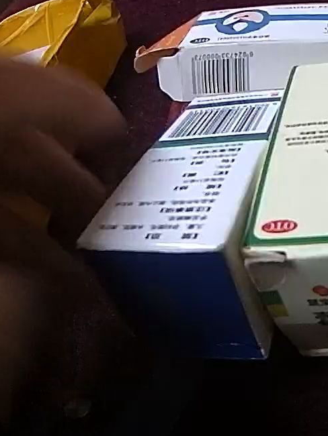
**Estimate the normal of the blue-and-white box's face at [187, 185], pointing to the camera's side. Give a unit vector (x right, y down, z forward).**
(-0.35, -0.75, -0.56)

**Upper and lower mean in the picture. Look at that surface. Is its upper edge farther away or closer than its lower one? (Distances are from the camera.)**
farther away

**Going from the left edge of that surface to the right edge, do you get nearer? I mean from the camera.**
yes

